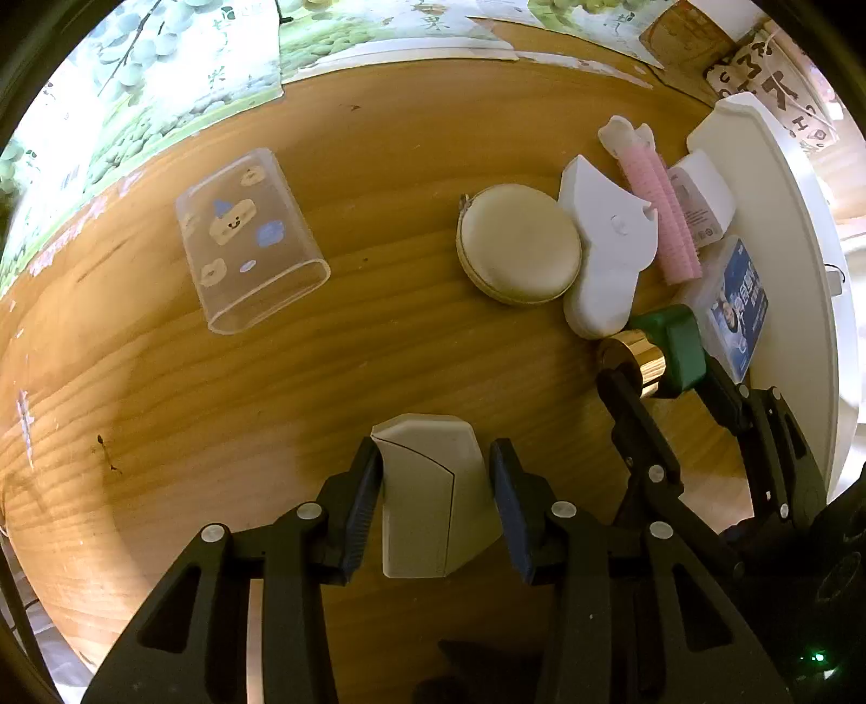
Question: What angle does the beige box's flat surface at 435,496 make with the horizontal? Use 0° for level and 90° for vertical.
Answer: 1 degree

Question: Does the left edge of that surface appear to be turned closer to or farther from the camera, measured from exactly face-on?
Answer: Closer

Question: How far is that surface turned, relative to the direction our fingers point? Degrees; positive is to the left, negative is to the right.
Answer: -8

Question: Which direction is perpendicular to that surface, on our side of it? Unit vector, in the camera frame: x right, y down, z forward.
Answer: (0.15, -0.09, -0.98)

